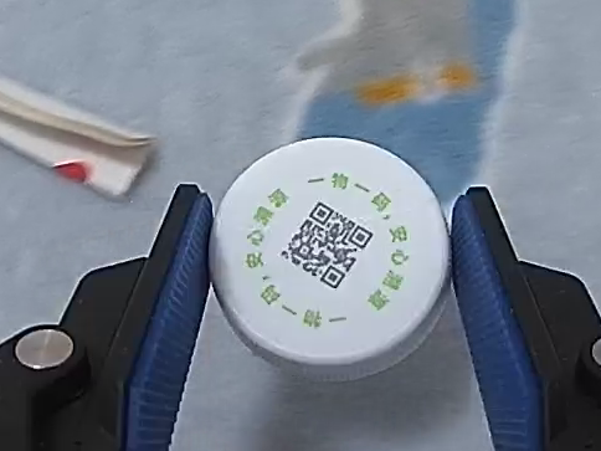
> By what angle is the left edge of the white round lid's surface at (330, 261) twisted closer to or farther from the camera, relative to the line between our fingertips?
Farther by 6°.
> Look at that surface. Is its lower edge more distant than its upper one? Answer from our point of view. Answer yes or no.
No.
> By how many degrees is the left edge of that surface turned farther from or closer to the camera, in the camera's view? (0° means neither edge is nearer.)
Farther by 7°.
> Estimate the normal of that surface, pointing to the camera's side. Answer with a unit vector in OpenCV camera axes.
(-0.14, -0.33, -0.93)
